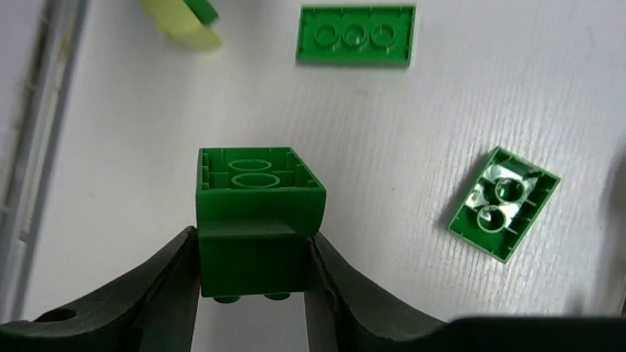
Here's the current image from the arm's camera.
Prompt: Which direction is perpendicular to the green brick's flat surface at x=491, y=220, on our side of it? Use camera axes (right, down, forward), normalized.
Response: x=-0.22, y=-0.15, z=-0.96

